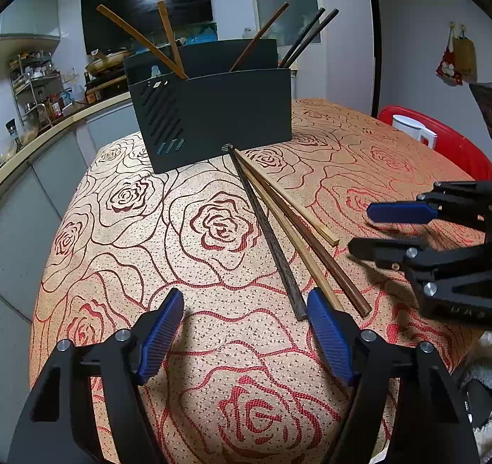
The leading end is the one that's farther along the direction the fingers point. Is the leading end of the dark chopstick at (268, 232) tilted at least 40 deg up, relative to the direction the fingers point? no
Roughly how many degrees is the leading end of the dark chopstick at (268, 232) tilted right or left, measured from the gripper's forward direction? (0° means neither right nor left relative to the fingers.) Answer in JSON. {"direction": "left", "degrees": 14}
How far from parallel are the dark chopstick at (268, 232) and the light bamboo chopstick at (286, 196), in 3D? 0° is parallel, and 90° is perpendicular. 12 deg
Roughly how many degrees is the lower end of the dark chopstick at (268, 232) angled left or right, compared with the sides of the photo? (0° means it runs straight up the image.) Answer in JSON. {"direction": "right", "degrees": 24}
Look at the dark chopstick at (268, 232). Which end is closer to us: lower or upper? lower
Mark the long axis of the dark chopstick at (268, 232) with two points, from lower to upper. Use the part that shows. (305, 319) and (228, 147)
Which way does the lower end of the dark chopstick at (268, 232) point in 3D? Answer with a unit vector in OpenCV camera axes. [0.23, 0.67, -0.70]
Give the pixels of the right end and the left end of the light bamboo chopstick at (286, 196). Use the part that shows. (337, 244) and (233, 150)
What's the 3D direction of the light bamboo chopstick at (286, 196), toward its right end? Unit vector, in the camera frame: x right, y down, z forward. [0.42, 0.60, -0.68]
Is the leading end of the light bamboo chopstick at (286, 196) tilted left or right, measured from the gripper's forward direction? left
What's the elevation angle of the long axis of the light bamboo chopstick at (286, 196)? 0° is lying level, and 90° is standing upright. 1 deg
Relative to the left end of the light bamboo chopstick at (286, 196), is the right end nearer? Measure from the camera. yes
